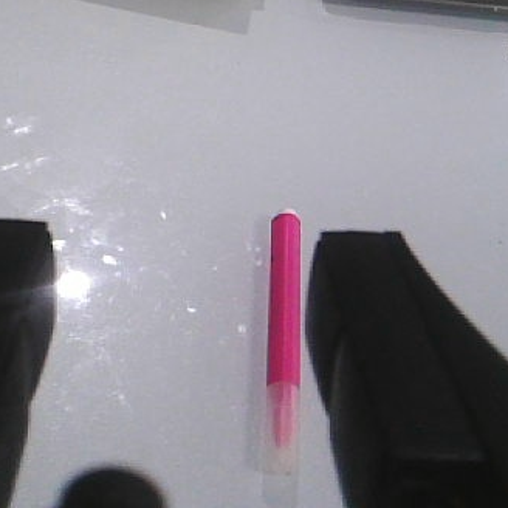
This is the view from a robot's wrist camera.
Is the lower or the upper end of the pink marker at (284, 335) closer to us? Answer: the lower end
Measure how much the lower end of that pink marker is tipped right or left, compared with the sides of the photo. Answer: left by 1°
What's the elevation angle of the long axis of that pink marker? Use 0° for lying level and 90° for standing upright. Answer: 1°
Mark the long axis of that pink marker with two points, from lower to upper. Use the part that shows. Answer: (280, 473) and (287, 211)
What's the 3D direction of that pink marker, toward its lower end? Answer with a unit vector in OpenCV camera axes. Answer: [-0.06, 0.85, -0.52]
